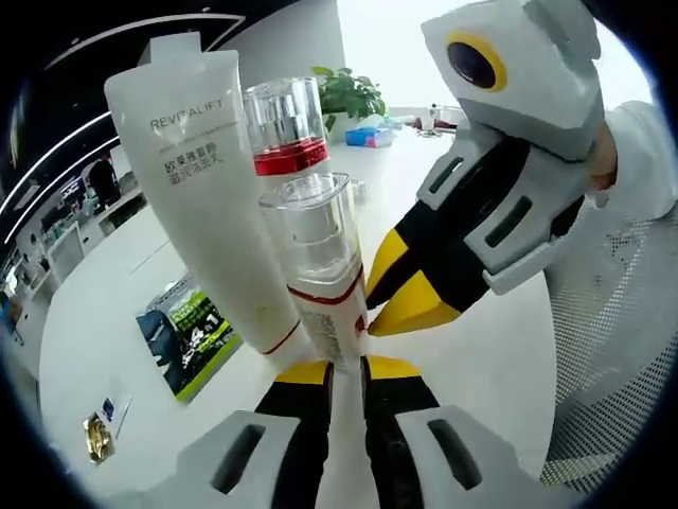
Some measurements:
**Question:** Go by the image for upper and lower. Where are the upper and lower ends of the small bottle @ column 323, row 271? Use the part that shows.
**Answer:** column 304, row 175 and column 345, row 366

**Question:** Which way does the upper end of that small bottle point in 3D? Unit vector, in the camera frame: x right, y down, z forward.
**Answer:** [-0.13, -0.83, -0.54]

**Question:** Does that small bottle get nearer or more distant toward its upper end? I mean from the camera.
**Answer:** nearer

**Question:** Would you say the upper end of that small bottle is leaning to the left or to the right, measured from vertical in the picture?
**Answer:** to the left

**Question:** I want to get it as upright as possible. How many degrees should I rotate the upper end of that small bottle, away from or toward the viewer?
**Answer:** turn it toward the viewer by 5 degrees

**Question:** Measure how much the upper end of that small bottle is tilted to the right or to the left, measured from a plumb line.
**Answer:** to the right by 1 degree

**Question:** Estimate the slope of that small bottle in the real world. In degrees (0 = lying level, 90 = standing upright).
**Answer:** 85 degrees

